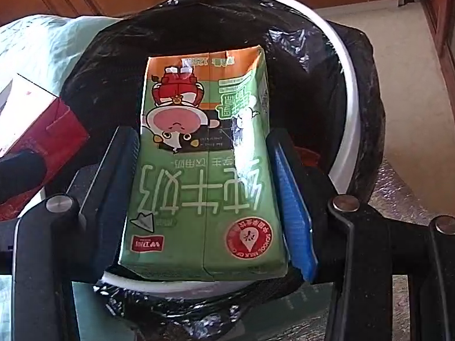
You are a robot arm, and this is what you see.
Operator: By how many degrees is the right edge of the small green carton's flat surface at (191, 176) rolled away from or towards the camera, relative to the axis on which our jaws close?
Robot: 10 deg towards
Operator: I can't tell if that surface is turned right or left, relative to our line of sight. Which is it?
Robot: Left
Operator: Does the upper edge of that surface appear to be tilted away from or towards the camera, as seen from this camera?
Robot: Away
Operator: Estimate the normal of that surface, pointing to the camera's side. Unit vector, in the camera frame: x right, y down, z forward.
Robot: x=-0.11, y=-0.42, z=-0.90
